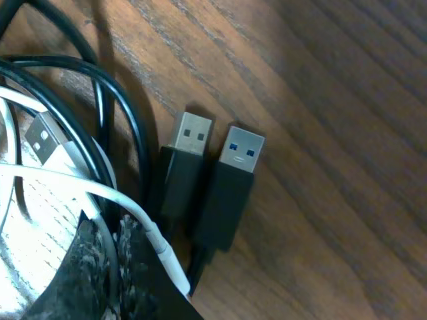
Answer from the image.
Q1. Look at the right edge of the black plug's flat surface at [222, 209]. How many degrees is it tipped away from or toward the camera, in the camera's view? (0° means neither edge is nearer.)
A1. away by 17°

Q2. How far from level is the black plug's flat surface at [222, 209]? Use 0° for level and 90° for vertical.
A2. 2°

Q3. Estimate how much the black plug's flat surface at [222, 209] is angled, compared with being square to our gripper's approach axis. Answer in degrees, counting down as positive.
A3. -24

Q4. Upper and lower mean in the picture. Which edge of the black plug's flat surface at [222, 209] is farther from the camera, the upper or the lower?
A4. lower

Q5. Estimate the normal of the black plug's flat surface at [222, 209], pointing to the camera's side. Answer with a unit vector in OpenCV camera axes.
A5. (0.27, 0.07, -0.96)

